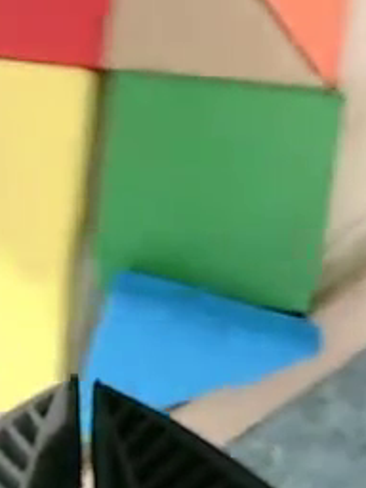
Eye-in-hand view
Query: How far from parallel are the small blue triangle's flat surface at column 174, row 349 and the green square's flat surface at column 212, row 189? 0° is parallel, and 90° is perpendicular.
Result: 9°
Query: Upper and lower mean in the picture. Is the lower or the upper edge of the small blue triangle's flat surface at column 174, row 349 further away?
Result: lower
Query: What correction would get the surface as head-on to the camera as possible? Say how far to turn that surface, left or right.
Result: turn it 8° right
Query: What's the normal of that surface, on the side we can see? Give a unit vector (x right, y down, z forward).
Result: [-0.11, 0.35, -0.93]
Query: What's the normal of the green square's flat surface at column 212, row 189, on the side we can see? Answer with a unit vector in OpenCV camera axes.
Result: [-0.10, 0.20, -0.97]
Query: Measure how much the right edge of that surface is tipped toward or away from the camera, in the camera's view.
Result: 4° toward
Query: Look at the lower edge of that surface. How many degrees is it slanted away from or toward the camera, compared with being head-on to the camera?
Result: 8° away
